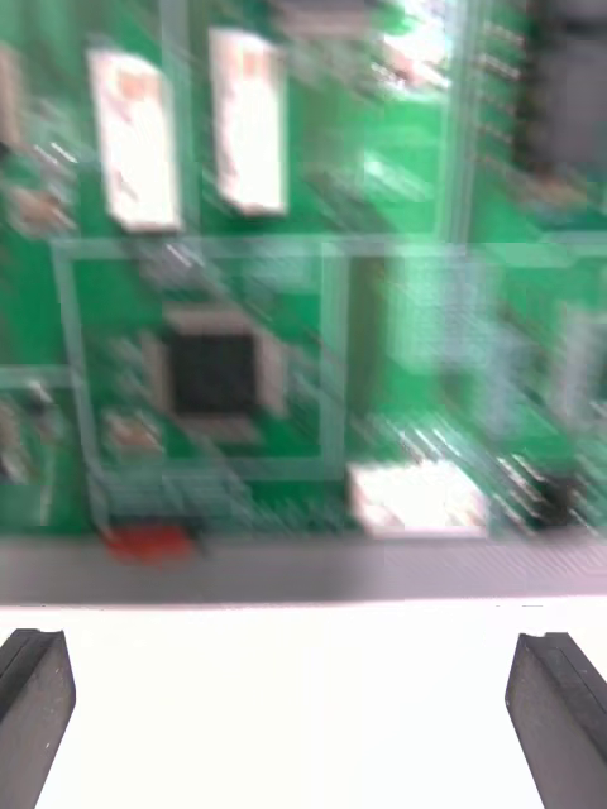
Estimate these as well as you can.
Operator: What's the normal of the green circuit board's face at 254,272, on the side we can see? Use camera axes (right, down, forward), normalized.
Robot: [0.02, 0.34, -0.94]
